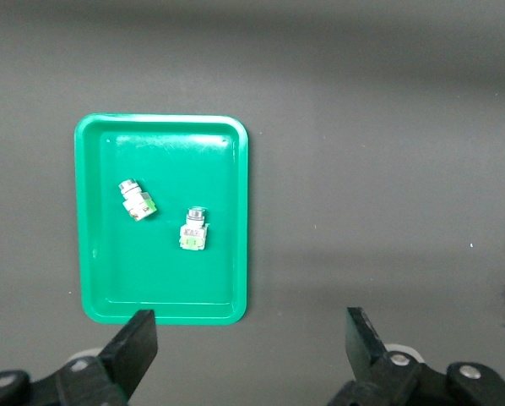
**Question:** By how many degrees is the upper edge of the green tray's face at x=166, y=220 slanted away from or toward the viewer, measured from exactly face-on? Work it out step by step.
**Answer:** Normal (right, down, forward): (-0.05, 0.09, -0.99)
Result: Toward the viewer by 9°

